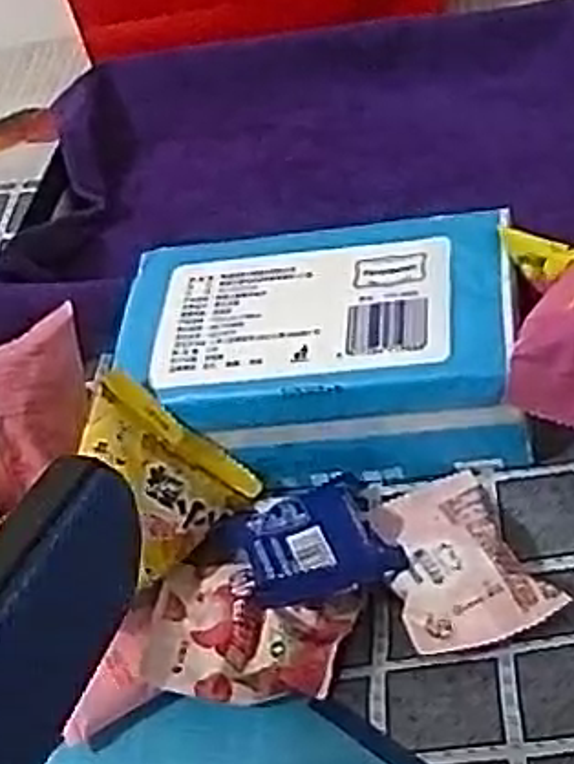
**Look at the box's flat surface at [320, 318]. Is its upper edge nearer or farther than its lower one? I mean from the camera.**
Farther.

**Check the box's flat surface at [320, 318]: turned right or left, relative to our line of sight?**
Left.

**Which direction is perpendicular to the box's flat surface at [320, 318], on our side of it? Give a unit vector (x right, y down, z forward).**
x=-0.27, y=-0.63, z=-0.73

